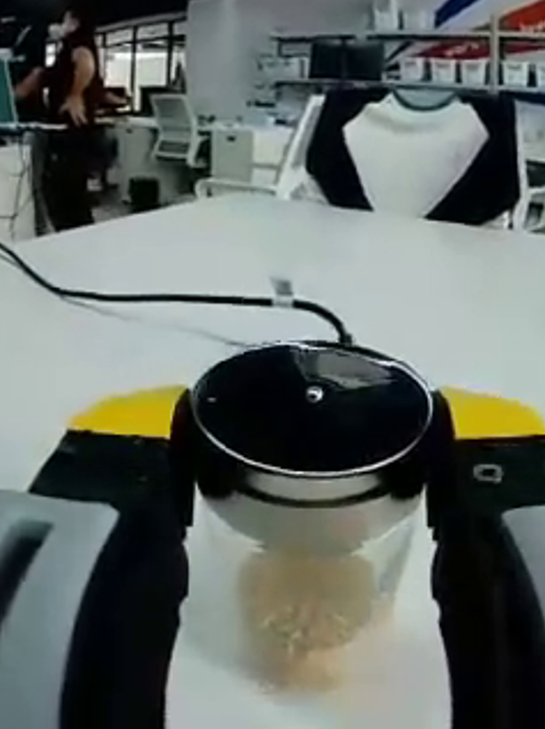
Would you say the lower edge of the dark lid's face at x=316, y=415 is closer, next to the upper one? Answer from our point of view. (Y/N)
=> Y
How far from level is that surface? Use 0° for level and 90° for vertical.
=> 5 degrees
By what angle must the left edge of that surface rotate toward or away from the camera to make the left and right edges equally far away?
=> turn it 3 degrees away from the camera
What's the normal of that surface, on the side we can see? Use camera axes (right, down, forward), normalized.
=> [0.00, -0.81, -0.58]
